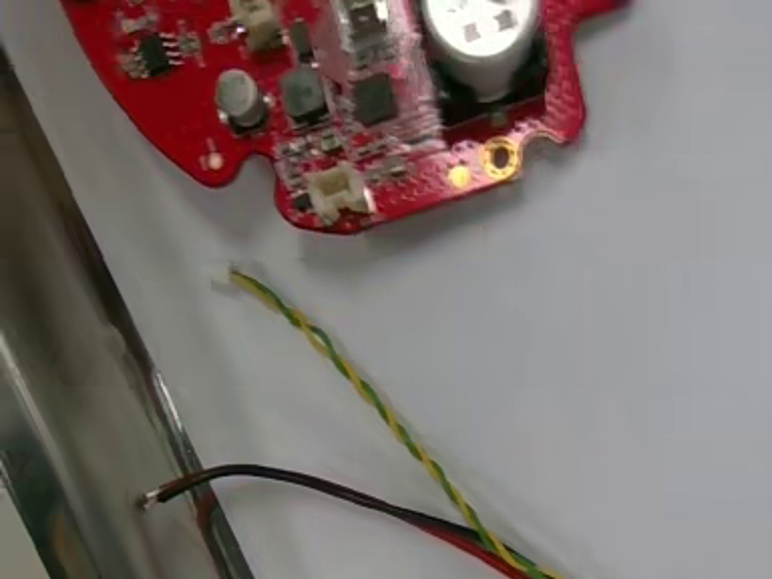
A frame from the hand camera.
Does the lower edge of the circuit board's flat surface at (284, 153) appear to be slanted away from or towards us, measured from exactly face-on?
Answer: towards
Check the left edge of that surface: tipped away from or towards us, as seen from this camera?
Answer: away
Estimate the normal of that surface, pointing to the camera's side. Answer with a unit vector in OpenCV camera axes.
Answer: (-0.16, -0.09, -0.98)
